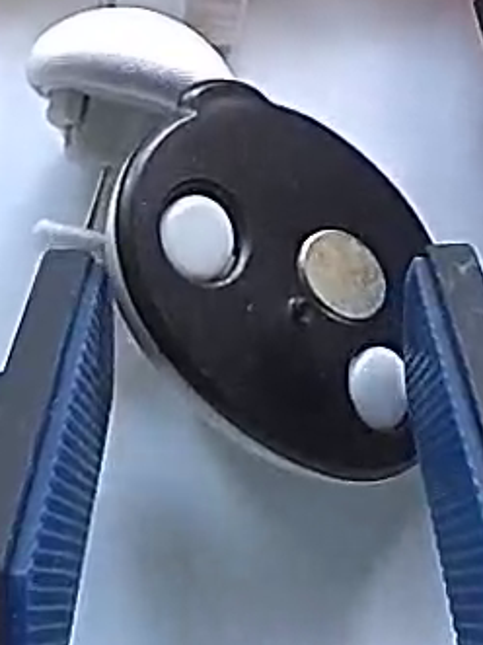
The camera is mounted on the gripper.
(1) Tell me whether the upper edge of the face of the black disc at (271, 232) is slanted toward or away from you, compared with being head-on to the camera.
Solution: away
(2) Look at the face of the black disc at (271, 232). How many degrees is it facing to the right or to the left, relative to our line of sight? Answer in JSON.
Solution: {"direction": "right", "degrees": 24}
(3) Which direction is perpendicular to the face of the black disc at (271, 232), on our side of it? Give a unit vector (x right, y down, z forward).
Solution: (0.37, -0.26, -0.89)
